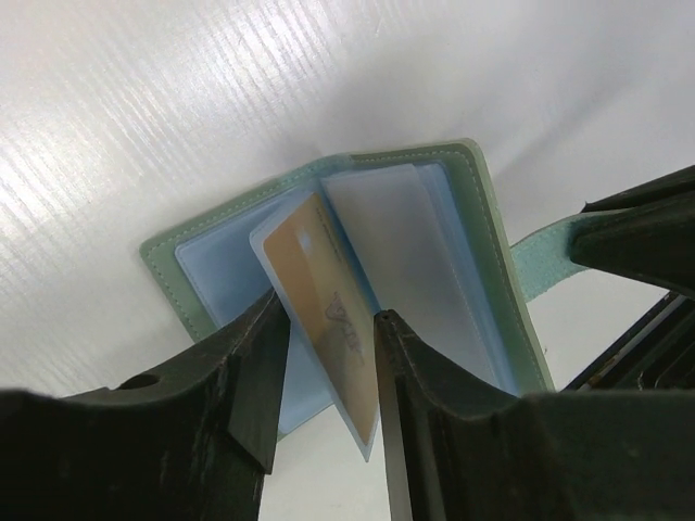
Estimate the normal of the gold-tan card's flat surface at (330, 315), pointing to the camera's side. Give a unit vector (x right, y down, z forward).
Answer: x=0.88, y=-0.24, z=-0.41
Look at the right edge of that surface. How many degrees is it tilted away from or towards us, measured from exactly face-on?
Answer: 62 degrees away from us
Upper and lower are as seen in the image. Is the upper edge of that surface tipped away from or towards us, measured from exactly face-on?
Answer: Away from us
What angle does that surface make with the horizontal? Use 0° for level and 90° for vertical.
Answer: 49 degrees
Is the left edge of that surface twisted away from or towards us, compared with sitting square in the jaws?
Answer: Towards us
